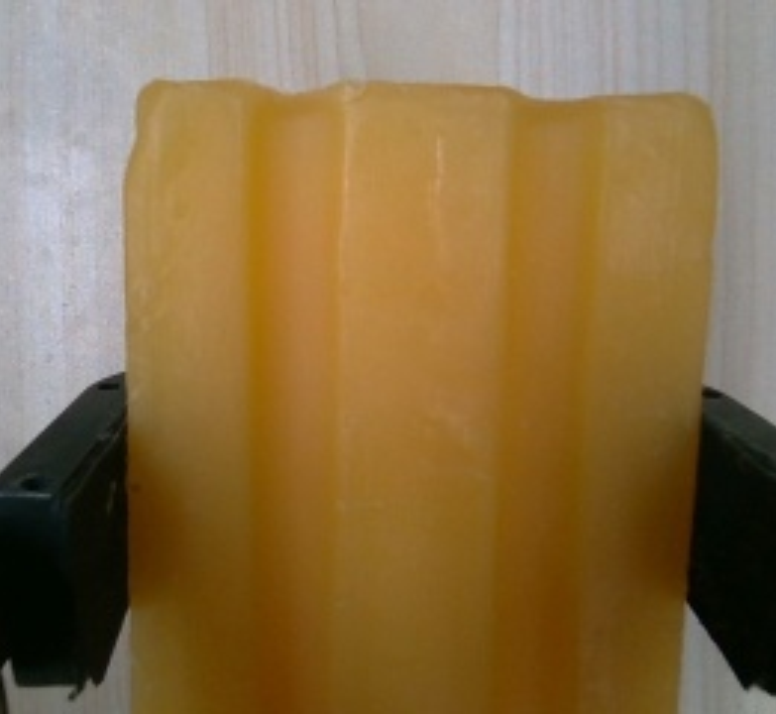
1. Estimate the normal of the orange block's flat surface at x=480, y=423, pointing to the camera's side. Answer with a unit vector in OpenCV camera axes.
x=0.17, y=0.07, z=-0.98
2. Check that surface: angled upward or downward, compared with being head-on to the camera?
down
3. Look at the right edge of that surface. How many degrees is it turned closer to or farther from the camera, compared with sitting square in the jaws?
5 degrees farther
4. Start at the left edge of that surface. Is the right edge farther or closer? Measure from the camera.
farther
